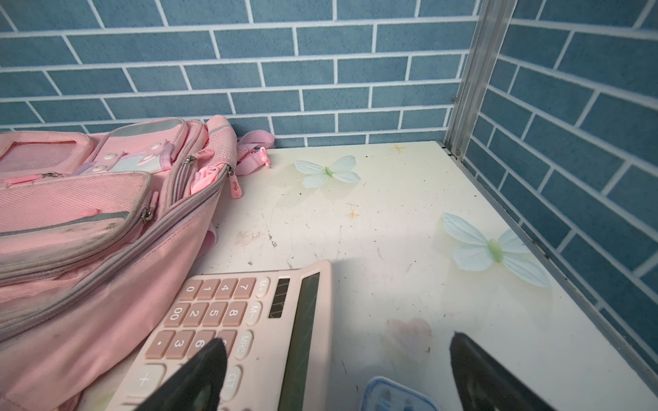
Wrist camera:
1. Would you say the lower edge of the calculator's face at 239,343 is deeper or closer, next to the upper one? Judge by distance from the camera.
Closer
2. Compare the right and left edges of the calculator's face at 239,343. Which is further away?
The left edge
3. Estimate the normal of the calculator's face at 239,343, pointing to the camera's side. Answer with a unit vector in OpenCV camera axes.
(-0.19, -0.78, -0.60)
